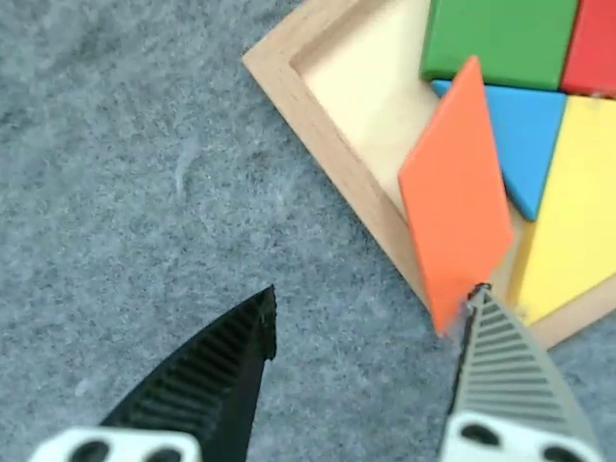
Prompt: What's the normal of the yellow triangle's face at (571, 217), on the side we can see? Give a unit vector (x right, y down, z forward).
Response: (-0.09, 0.21, -0.97)

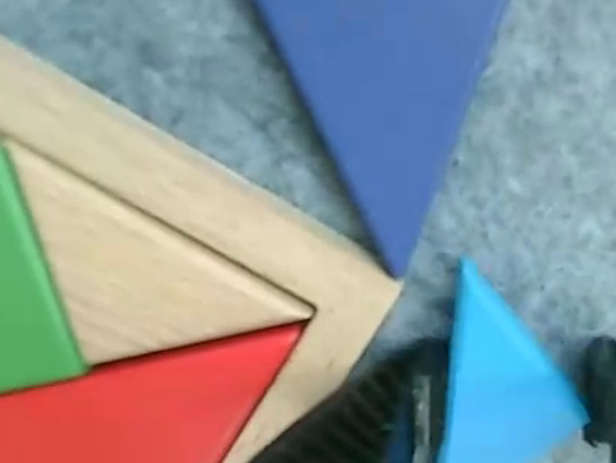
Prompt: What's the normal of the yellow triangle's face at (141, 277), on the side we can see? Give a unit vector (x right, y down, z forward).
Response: (-0.16, 0.21, -0.97)

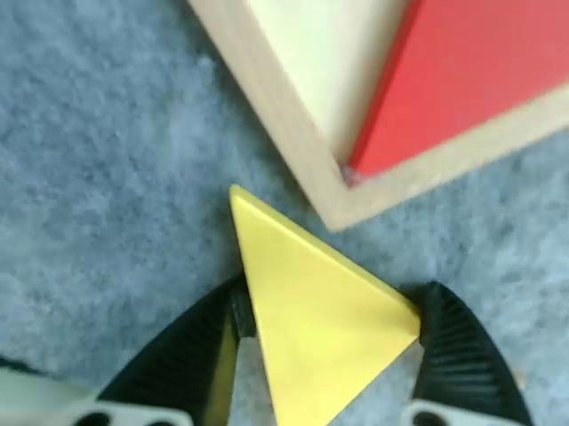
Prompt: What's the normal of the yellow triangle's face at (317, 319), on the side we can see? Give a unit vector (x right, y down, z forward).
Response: (-0.08, 0.42, -0.90)

